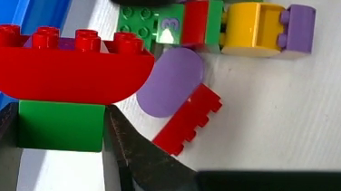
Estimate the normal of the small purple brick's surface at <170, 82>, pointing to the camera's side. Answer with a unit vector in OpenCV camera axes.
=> (-0.08, 0.03, -1.00)
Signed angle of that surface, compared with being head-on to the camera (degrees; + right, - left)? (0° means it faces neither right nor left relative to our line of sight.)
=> -5
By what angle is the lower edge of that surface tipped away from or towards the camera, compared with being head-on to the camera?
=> 0°
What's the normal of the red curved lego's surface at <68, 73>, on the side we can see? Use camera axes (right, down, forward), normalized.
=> (0.26, 0.32, -0.91)
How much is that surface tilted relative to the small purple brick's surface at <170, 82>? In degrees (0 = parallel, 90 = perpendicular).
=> 27°
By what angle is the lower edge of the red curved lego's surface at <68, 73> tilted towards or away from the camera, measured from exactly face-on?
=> away by 16°
